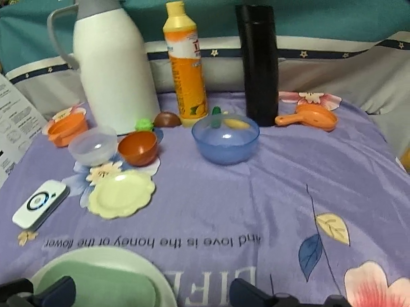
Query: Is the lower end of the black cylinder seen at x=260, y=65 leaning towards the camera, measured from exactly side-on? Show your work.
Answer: Ends: lower x=263, y=126; upper x=252, y=5
Axis, upper to lower (right, down, forward): x=0.10, y=0.85, z=0.52
Result: No
